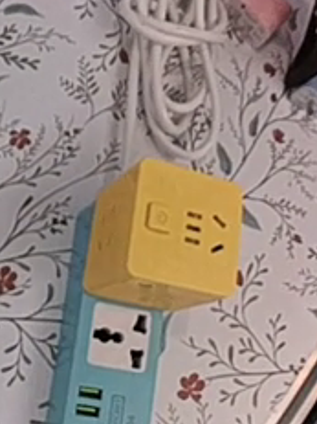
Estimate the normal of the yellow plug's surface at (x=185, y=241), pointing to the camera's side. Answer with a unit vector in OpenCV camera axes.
[0.43, -0.26, -0.87]
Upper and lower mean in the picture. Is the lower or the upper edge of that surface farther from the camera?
upper
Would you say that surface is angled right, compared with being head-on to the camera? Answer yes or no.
yes
